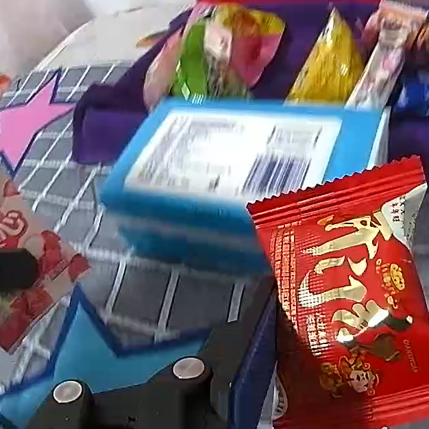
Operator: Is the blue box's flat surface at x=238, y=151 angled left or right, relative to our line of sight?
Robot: left
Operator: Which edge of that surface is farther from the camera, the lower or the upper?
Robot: the upper edge
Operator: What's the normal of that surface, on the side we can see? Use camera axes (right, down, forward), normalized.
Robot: x=-0.34, y=-0.59, z=-0.73
